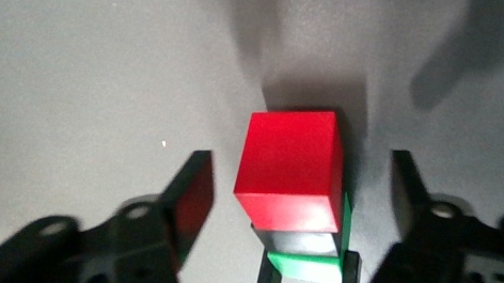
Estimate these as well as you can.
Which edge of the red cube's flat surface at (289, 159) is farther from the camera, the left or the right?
The left edge.
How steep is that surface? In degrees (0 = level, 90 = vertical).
81 degrees.
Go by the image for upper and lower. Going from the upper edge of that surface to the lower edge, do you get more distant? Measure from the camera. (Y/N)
N
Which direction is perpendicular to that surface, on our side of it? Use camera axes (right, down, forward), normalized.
x=-0.24, y=-0.47, z=-0.85
